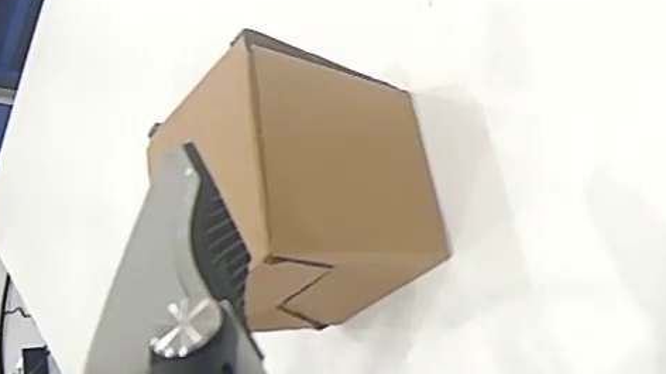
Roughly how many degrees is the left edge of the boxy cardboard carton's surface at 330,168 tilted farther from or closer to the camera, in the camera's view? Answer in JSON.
{"direction": "closer", "degrees": 33}

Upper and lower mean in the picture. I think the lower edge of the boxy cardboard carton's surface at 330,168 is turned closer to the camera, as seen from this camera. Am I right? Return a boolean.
True

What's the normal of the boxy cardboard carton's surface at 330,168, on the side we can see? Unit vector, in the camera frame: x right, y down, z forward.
(0.50, -0.38, -0.78)

